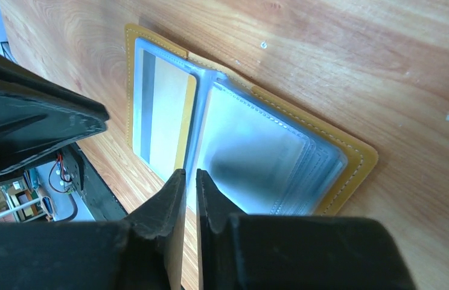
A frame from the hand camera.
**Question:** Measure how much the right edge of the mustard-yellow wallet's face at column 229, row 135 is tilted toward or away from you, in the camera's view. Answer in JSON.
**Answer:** {"direction": "toward", "degrees": 41}

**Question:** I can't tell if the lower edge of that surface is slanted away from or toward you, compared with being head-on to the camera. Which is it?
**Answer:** Away.

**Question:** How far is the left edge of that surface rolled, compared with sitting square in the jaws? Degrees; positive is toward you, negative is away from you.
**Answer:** -46

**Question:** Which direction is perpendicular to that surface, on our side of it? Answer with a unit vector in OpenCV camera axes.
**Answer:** x=-0.64, y=0.32, z=-0.70

